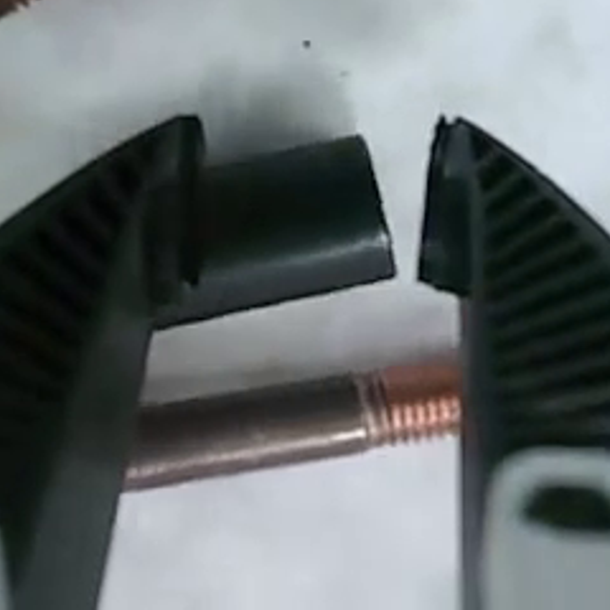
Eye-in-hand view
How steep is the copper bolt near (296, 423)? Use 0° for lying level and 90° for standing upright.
8°.
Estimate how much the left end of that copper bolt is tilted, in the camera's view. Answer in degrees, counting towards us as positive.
5
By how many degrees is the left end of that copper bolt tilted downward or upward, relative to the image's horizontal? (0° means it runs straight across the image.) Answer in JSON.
{"direction": "down", "degrees": 11}
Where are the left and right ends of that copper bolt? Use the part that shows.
(122, 457) and (466, 391)
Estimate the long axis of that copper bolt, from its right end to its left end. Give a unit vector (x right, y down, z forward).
(-0.98, 0.17, -0.10)
